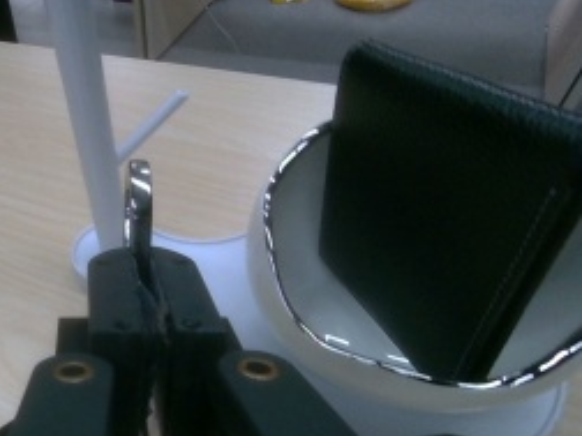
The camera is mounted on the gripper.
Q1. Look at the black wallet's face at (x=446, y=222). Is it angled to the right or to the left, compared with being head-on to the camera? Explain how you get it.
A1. Normal (right, down, forward): (-0.85, 0.25, -0.46)
Result: To the left.

